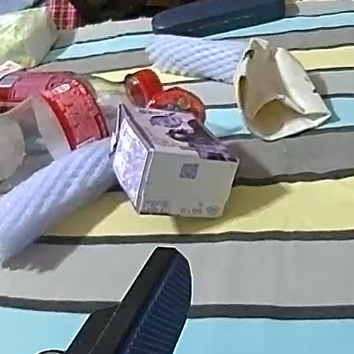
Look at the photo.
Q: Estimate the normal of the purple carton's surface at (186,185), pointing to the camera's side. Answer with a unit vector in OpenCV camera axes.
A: [0.28, 0.38, -0.88]
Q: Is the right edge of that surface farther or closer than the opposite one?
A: Farther.
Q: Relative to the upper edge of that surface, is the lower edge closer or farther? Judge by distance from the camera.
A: Farther.
